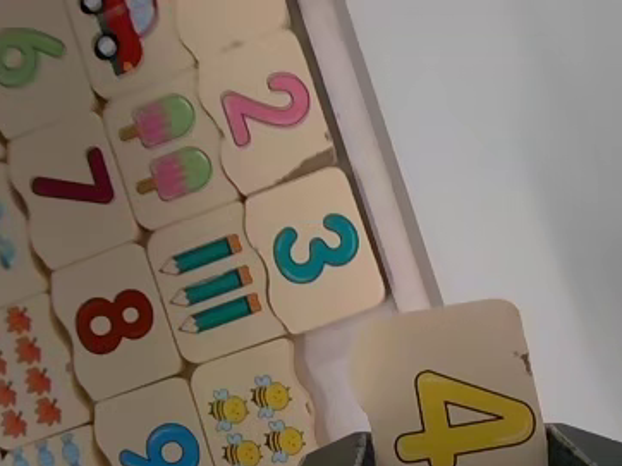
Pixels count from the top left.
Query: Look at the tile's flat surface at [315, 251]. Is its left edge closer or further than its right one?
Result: Further
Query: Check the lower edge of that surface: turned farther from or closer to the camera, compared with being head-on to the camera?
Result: Closer to the camera
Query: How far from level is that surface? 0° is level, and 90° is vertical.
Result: 2°
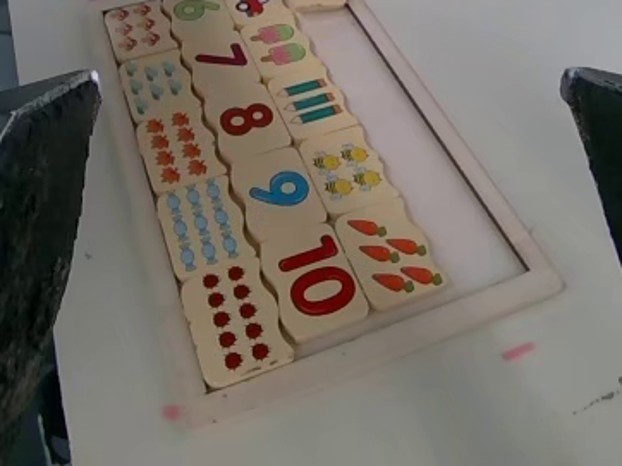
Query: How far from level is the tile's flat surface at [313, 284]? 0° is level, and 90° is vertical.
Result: 1°
